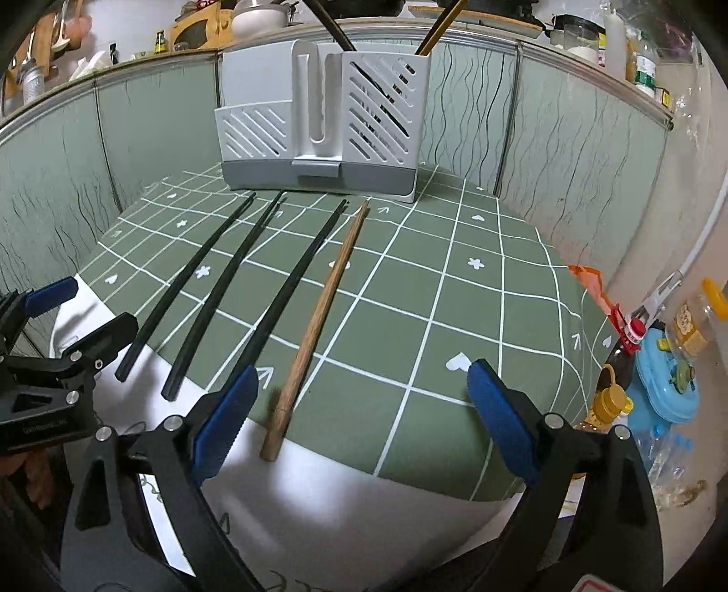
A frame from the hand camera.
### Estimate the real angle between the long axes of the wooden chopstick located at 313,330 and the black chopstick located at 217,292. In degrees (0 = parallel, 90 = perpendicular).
7 degrees

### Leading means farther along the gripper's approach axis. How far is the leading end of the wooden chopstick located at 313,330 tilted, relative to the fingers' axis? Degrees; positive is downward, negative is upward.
-30

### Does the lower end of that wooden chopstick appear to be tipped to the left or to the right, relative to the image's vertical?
left

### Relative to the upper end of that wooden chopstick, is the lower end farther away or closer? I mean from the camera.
closer

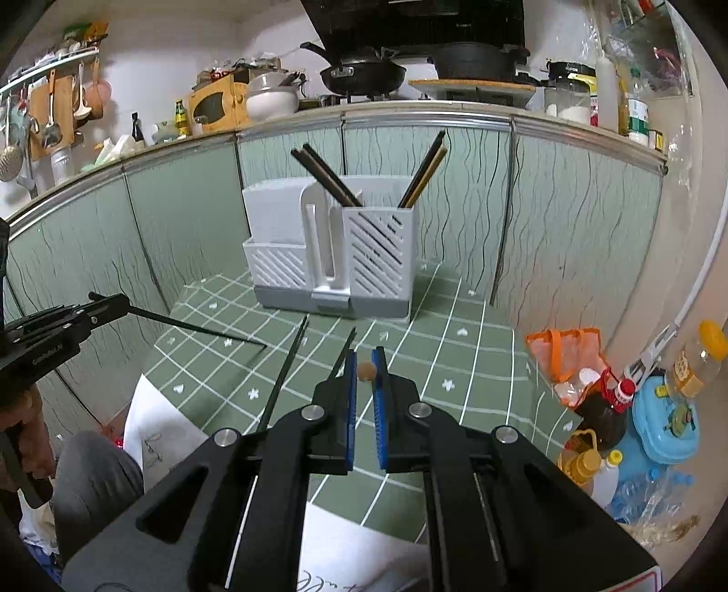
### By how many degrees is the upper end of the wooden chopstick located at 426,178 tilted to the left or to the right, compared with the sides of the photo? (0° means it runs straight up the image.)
right by 32 degrees

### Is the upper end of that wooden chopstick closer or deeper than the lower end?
closer

